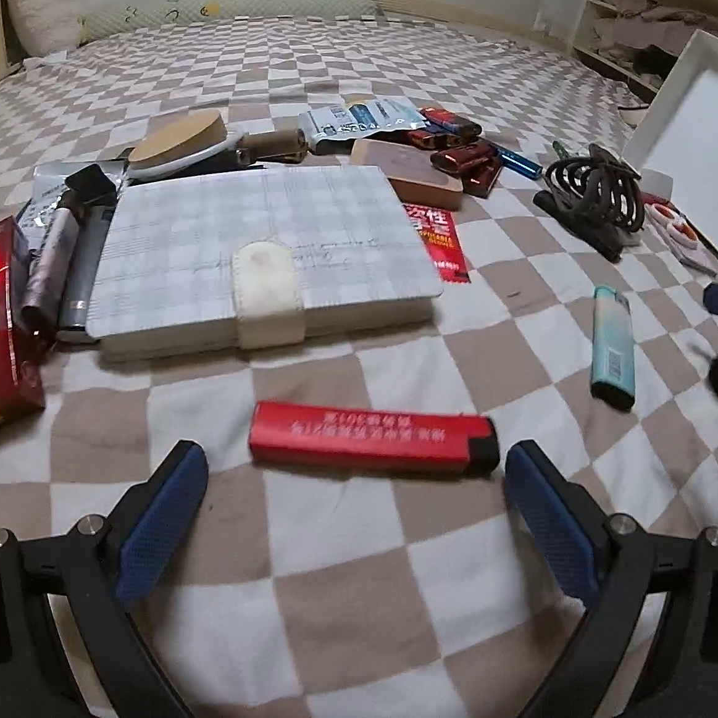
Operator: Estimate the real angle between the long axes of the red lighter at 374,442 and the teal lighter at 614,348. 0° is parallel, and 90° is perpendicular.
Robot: 66 degrees
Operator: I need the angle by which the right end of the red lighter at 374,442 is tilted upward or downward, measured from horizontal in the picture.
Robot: downward by 5 degrees
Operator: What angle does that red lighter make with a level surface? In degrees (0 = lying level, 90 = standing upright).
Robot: 2 degrees
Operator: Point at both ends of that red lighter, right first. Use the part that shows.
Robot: 500,448 and 249,428
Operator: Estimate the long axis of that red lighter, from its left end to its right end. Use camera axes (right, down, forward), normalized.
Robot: [0.99, 0.10, 0.04]
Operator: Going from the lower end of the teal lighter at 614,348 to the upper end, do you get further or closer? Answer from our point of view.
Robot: further
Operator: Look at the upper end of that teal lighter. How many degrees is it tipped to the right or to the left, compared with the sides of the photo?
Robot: to the left by 2 degrees
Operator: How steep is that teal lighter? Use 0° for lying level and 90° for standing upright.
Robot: 0 degrees
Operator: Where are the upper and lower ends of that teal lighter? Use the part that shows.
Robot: 610,284 and 613,412
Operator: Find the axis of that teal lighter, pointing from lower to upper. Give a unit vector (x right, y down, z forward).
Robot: [0.45, -0.68, 0.57]
